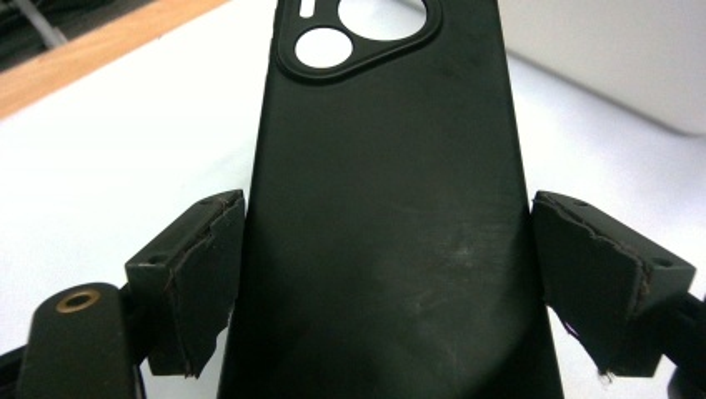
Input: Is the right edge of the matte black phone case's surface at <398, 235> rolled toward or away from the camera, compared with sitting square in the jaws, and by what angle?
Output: away by 1°
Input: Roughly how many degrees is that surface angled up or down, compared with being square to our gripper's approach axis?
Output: up by 38°
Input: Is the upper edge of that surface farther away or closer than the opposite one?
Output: farther away
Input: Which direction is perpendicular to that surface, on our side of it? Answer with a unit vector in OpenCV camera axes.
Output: (0.02, -0.35, -0.94)
